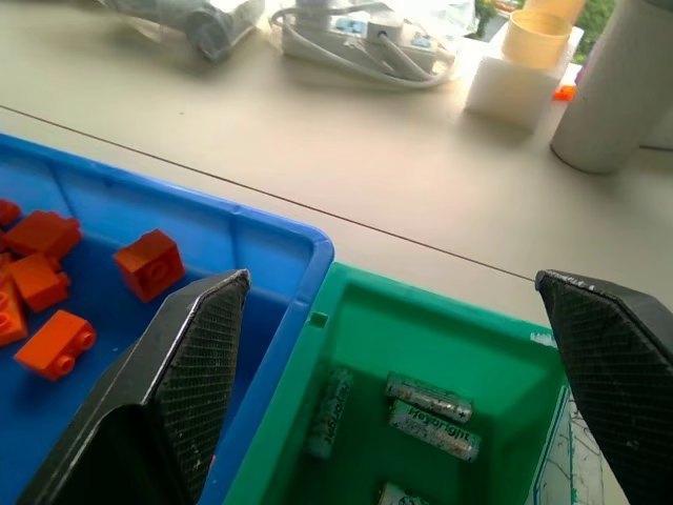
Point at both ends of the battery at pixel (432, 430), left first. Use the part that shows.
(390, 411) and (478, 451)
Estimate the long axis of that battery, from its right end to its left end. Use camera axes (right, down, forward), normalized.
x=-0.91, y=-0.34, z=0.24
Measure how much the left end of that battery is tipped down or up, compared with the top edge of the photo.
24° up.
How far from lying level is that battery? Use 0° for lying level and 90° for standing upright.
2°.
